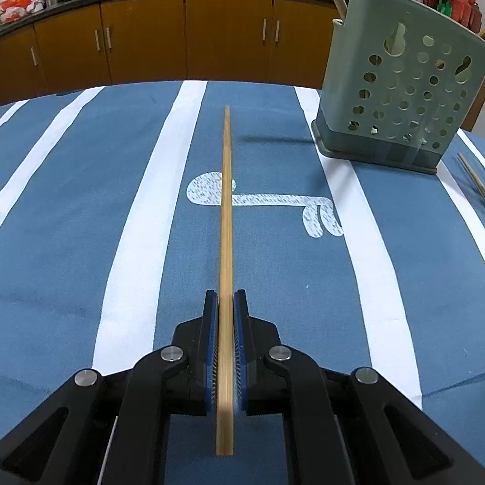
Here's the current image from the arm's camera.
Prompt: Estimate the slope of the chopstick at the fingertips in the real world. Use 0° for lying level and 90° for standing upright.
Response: 3°

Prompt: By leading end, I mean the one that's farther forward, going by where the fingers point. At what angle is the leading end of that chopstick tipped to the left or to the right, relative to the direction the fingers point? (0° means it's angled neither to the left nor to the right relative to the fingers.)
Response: 1° right

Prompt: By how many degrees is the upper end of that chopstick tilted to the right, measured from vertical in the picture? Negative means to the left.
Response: 0

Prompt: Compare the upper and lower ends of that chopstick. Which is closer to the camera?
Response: lower

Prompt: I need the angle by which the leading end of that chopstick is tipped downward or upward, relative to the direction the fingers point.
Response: 33° up

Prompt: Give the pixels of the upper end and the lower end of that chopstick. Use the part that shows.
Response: [227, 105] and [225, 455]

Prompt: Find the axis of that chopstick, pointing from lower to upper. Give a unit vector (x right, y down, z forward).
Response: [-0.03, -0.78, 0.63]

